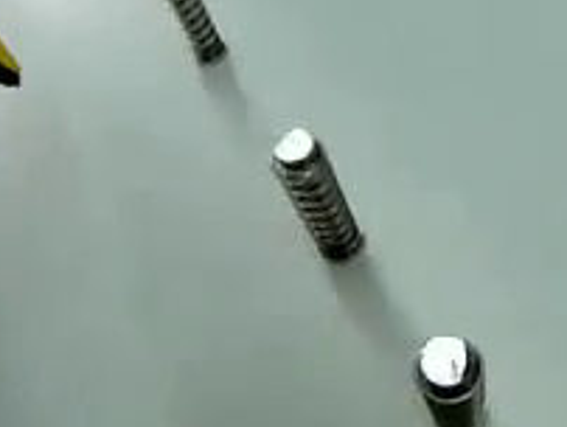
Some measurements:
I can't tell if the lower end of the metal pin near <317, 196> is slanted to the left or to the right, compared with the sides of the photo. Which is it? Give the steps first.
Ends: lower <349, 258>; upper <286, 133>
Result: to the right
